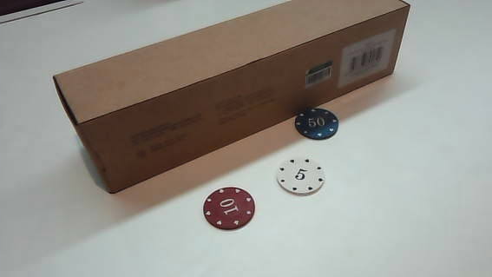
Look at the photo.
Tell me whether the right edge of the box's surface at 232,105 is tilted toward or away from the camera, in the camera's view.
Away.
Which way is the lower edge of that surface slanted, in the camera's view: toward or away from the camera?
Away.
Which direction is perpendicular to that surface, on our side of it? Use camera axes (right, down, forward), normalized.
(0.50, 0.53, -0.68)
